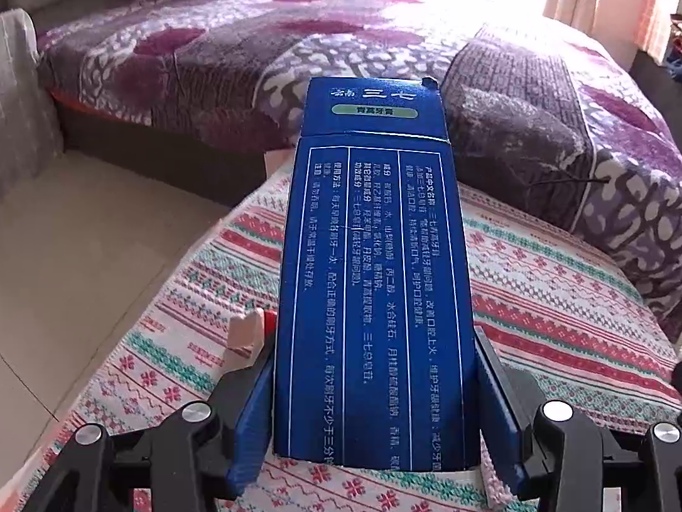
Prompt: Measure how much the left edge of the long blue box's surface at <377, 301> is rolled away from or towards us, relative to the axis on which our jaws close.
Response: 2° towards

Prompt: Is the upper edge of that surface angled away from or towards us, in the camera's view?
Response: away

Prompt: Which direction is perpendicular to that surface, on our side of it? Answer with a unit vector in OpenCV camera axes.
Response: x=-0.03, y=-0.38, z=-0.92

